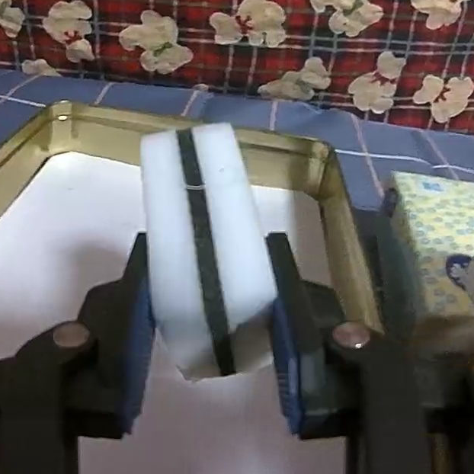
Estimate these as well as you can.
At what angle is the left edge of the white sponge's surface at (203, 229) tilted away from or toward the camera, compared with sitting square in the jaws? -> away from the camera by 4 deg
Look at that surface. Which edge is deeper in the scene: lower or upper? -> the upper edge
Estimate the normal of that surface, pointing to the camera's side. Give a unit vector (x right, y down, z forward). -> x=-0.02, y=-0.55, z=-0.84
